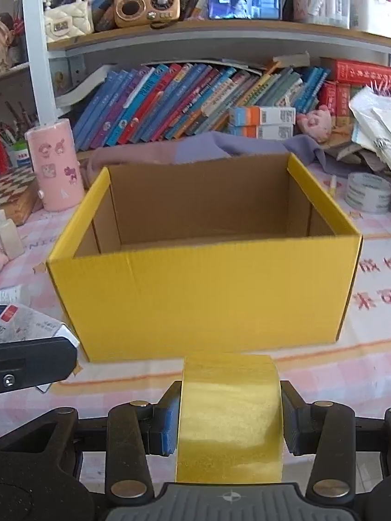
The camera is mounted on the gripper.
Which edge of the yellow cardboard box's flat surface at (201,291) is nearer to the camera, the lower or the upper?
Upper
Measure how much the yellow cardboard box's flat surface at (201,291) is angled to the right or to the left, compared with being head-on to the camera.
6° right
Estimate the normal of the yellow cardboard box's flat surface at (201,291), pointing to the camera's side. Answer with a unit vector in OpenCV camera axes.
x=0.06, y=0.57, z=-0.82
